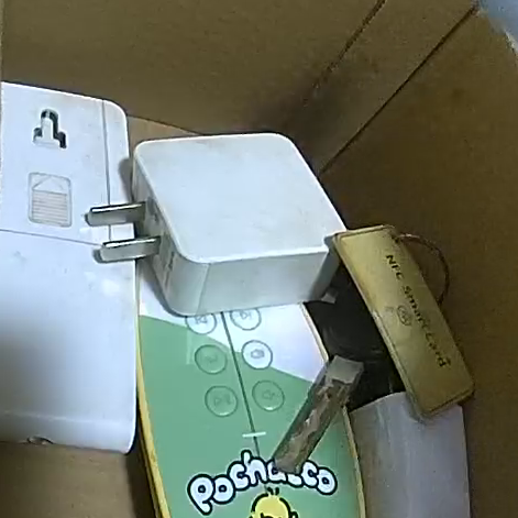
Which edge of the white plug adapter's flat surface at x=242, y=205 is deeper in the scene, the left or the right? The right edge
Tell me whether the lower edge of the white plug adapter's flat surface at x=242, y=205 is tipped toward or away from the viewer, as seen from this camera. Toward the viewer
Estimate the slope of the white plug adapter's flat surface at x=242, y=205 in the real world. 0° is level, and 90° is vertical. 11°
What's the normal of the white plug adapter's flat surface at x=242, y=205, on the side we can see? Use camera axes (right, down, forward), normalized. [0.31, -0.67, -0.67]
